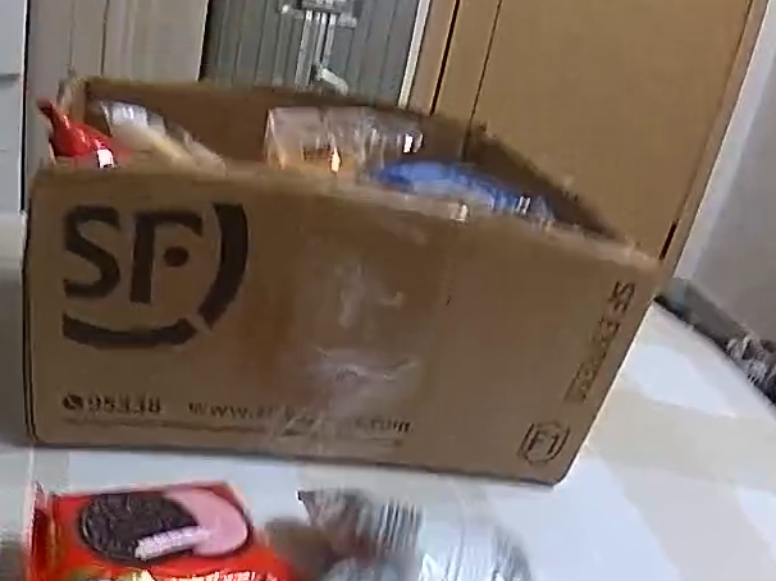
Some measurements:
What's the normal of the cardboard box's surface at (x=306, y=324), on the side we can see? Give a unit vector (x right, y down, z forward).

[0.23, 0.41, -0.88]

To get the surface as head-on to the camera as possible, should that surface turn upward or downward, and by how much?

Turn it up by 27°

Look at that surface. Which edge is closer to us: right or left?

Left

